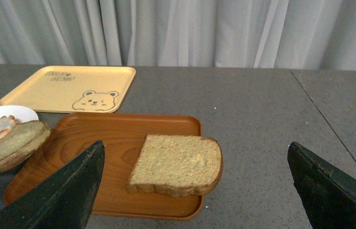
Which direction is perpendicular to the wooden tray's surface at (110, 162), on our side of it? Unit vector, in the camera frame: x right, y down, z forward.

(0.00, -0.79, -0.62)

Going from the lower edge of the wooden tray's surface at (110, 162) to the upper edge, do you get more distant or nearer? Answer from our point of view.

more distant

